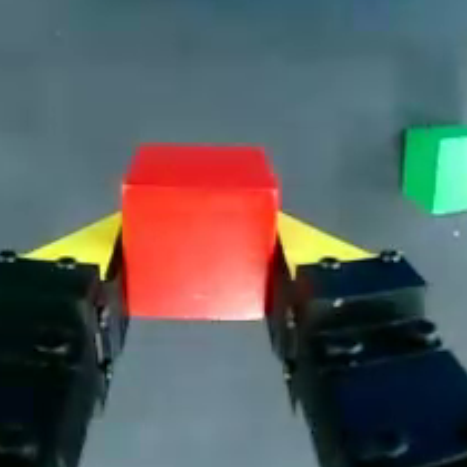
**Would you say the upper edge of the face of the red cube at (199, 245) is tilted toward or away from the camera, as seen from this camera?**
Toward

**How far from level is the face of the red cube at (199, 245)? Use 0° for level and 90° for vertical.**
3 deg

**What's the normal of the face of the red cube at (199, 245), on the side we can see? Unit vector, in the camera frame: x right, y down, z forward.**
(0.05, 0.40, -0.91)

